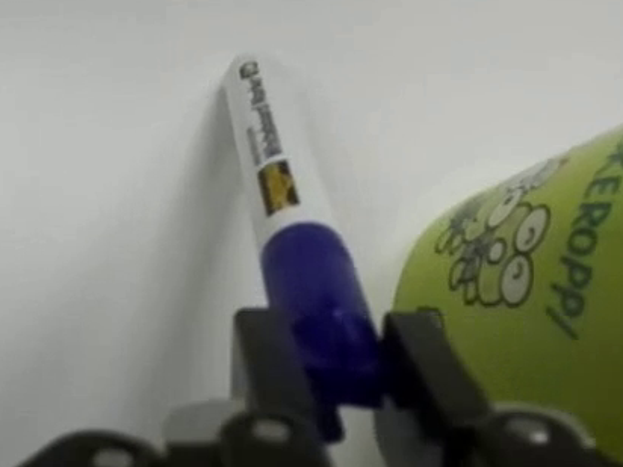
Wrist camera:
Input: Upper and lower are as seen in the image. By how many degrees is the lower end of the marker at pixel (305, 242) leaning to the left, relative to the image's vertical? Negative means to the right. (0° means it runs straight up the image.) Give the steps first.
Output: Ends: lower (362, 432); upper (248, 54)
Result: -17
